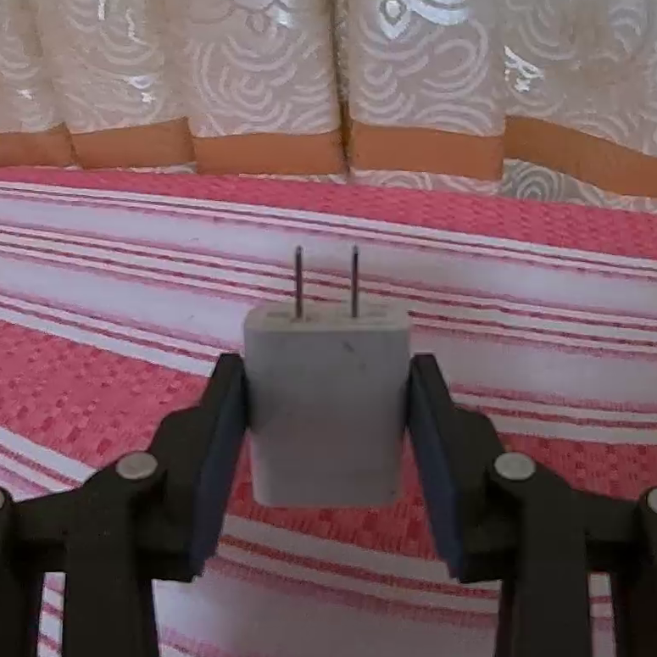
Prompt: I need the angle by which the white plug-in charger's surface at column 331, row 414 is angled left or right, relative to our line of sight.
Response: left by 1 deg

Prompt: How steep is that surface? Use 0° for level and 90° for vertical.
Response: 66 deg

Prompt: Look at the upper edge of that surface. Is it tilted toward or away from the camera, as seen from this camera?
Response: toward

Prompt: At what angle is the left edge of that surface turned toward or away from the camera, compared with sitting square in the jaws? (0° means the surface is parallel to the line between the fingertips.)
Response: away by 2 deg

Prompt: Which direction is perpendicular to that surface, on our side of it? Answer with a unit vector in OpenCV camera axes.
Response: [-0.02, 0.38, -0.92]

